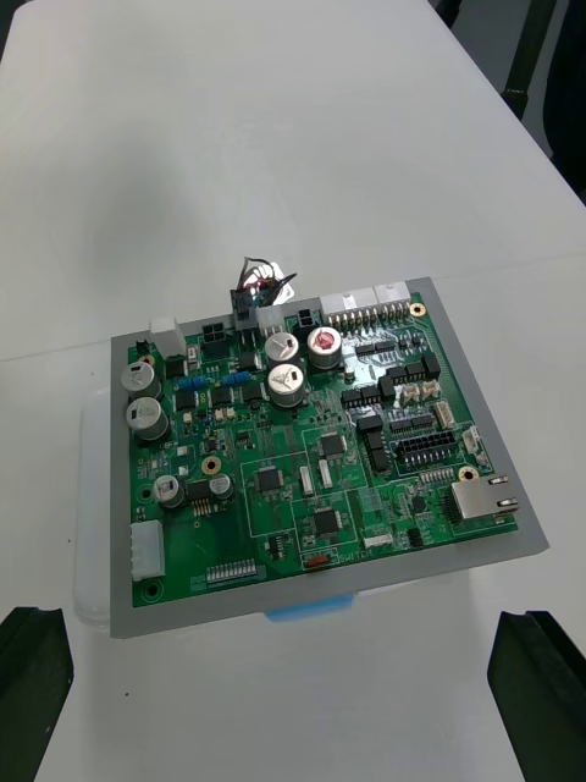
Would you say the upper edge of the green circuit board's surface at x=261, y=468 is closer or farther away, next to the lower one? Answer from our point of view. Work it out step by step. Normal (right, down, forward): x=-0.07, y=-0.49, z=-0.87
Result: Farther away
